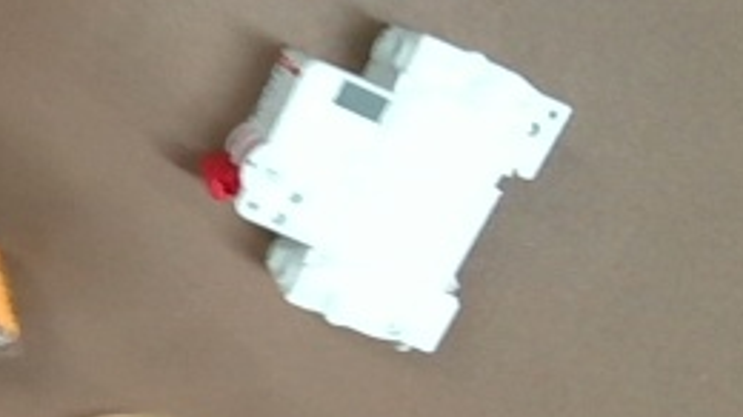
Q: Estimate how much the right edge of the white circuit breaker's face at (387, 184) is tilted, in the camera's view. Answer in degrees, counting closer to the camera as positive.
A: -14
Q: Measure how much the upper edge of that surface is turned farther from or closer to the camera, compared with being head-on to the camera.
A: closer by 13 degrees
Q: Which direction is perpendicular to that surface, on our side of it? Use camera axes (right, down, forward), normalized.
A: x=0.23, y=0.23, z=-0.95
